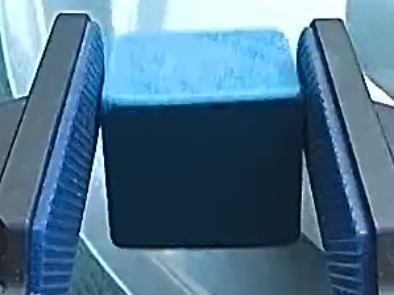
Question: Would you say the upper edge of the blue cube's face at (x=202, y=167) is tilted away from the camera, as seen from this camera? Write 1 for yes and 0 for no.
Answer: 0

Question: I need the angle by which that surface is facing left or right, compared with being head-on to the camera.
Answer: Left by 1°

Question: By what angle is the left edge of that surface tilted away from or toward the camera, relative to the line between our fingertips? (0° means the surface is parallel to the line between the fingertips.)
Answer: Away from the camera by 2°

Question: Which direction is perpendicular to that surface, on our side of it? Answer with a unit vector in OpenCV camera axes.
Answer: (-0.02, 0.55, -0.84)

